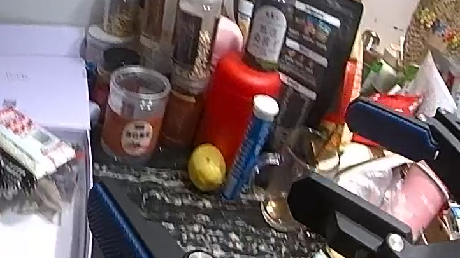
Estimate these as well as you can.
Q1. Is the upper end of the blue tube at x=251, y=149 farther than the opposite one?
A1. Nope.

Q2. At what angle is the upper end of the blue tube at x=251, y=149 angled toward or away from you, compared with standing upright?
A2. 0 deg.

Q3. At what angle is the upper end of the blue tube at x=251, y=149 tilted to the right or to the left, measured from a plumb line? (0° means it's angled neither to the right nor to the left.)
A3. Left by 2 deg.

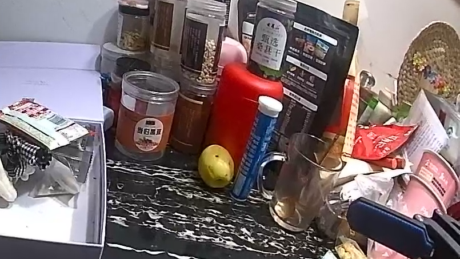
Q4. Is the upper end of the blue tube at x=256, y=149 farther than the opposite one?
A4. Nope.

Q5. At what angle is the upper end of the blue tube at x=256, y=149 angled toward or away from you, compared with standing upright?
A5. Away by 1 deg.

